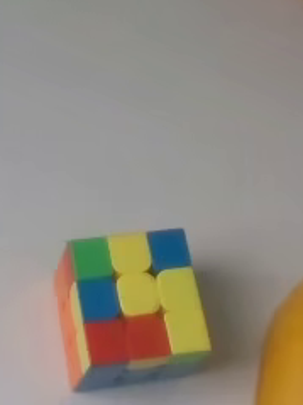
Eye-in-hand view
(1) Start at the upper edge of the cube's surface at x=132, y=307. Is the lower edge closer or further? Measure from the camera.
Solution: closer
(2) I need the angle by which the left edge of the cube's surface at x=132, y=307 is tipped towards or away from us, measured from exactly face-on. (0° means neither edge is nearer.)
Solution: 13 degrees towards us
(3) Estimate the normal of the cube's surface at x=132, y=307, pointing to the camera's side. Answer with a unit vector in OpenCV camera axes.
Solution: x=0.24, y=-0.32, z=-0.92
